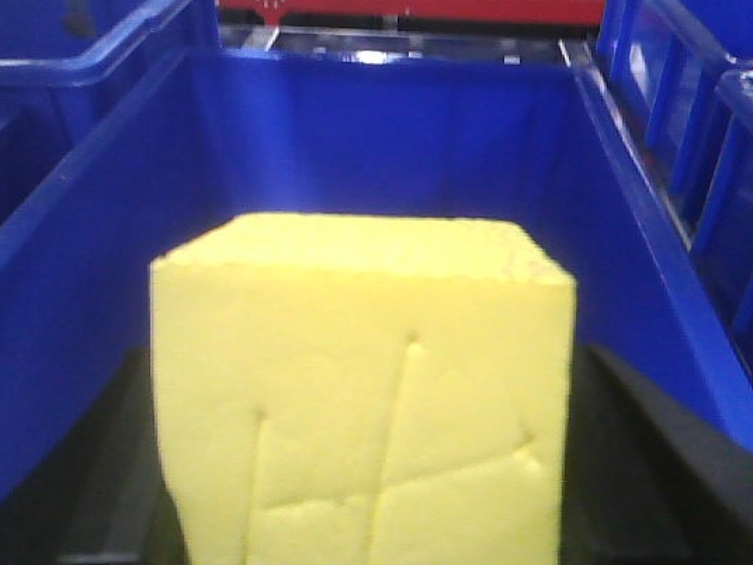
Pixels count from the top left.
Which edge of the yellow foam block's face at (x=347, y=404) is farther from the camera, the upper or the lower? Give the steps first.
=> Normal (right, down, forward): (0.03, 0.28, -0.96)
Result: Lower.
